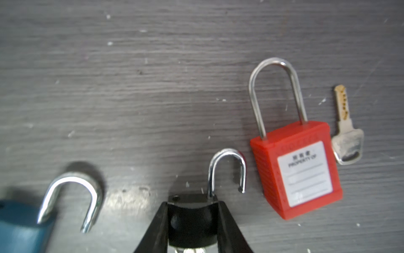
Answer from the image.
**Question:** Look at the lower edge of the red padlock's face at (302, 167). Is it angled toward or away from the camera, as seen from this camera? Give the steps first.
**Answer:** Normal (right, down, forward): [0.10, 0.10, -0.99]
Result: away

